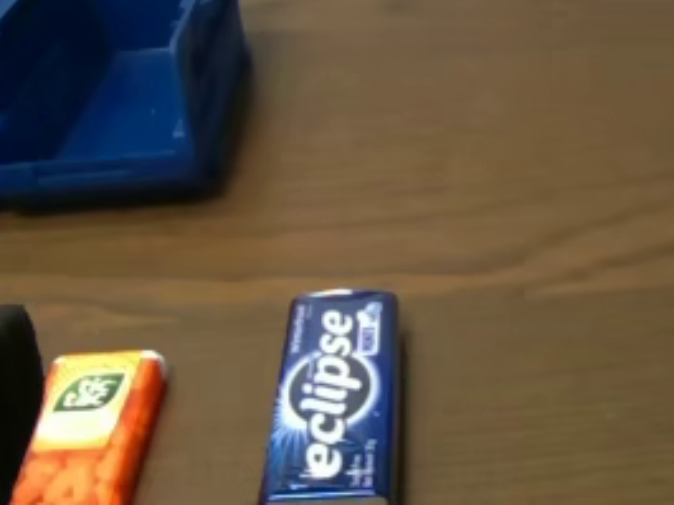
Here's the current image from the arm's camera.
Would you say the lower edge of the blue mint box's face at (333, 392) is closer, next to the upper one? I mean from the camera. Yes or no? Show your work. Normal (right, down, forward): (-0.11, -0.72, -0.69)
Result: Yes.
